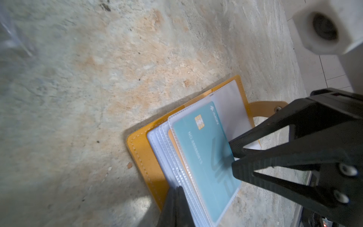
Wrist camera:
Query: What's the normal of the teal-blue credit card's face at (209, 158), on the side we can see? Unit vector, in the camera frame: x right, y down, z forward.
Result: x=0.59, y=-0.17, z=-0.79
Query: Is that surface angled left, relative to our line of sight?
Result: No.
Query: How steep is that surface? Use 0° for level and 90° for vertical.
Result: 1°.
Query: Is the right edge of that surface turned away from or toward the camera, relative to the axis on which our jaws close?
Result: Away from the camera.
